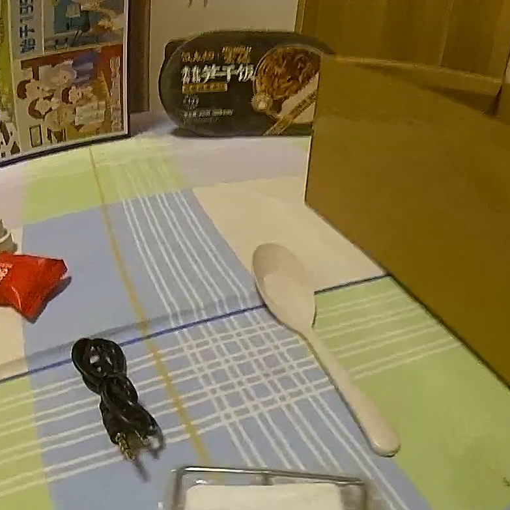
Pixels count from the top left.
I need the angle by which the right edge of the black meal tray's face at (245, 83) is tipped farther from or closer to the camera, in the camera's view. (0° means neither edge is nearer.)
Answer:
farther from the camera by 13 deg
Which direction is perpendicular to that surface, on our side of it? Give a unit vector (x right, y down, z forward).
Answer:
x=0.24, y=0.27, z=-0.93
